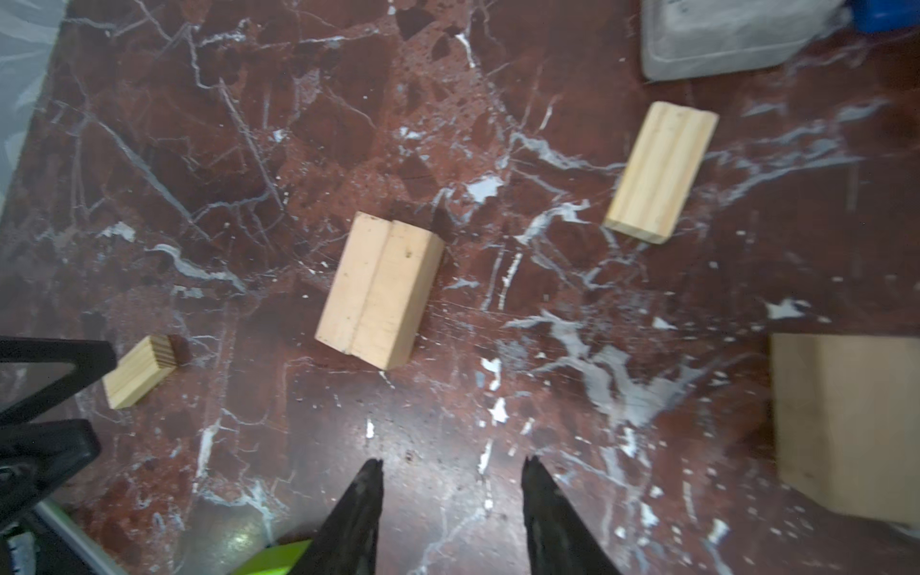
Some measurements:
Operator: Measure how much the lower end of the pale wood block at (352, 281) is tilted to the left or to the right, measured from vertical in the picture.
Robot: To the left by 18 degrees
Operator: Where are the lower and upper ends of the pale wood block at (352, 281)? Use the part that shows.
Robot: (330, 348) and (374, 215)
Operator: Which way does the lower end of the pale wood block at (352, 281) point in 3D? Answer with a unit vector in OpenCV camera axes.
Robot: x=-0.33, y=0.94, z=-0.02
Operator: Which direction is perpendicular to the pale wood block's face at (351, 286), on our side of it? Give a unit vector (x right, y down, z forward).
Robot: x=-0.26, y=-0.12, z=-0.96
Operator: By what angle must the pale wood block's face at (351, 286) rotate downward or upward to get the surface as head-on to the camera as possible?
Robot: Turn it downward by 8 degrees
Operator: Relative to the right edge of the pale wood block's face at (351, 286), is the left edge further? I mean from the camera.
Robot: Yes
